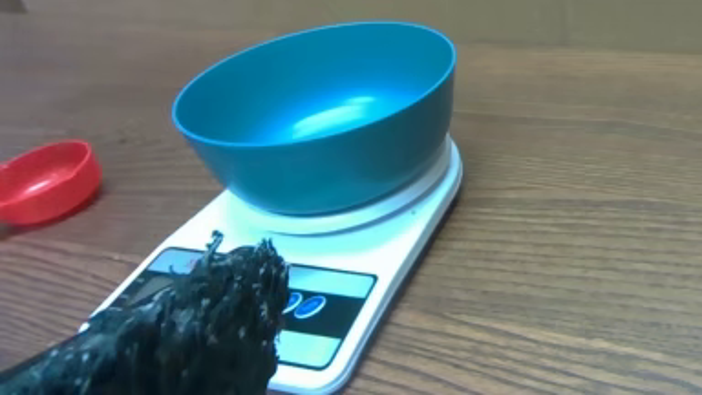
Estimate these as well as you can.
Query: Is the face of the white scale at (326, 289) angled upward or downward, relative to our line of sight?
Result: upward
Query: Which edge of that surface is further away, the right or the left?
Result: the left edge
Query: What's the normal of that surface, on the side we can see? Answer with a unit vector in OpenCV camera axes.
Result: (-0.26, -0.73, -0.63)
